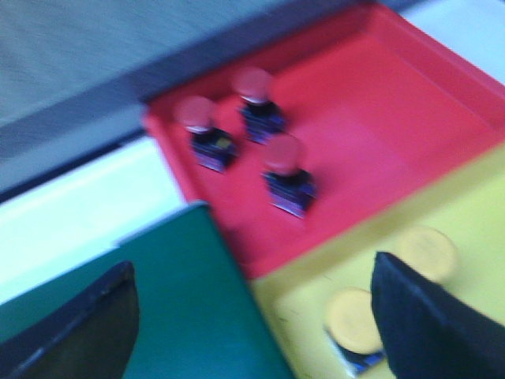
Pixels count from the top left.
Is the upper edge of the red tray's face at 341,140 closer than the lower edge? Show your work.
Normal (right, down, forward): x=-0.15, y=-0.55, z=-0.82
Result: no

